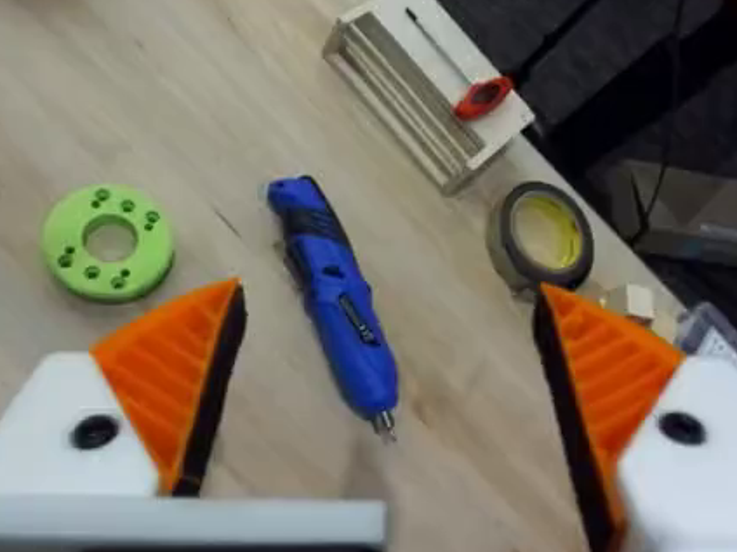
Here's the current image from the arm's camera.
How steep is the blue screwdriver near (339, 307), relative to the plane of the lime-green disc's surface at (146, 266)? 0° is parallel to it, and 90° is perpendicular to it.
1 deg
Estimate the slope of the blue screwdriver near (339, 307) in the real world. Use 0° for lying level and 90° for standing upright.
2 deg
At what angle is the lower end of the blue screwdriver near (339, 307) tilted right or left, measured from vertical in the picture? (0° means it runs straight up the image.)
right by 20 deg
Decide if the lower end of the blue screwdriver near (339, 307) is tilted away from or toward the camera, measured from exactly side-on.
toward the camera
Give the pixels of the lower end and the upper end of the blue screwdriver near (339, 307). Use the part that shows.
(389, 441) and (291, 175)
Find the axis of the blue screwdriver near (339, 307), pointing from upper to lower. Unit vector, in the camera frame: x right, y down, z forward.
(0.35, 0.91, -0.21)
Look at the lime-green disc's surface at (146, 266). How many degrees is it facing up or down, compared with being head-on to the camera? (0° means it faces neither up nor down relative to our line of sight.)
up by 19 deg
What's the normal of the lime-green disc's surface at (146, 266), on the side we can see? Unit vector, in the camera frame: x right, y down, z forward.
(0.36, -0.32, -0.88)
